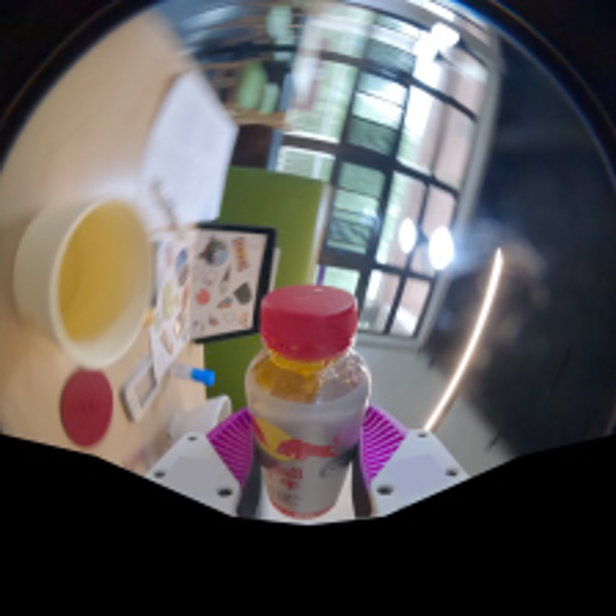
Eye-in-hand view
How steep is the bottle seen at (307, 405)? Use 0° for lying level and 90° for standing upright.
9 deg
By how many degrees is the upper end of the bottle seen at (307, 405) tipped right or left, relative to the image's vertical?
Right by 1 deg
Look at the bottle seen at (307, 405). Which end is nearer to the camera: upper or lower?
The upper end
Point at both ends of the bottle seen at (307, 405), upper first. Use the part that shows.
(309, 286) and (305, 518)
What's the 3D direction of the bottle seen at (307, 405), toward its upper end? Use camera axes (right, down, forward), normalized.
[0.02, -0.97, -0.23]
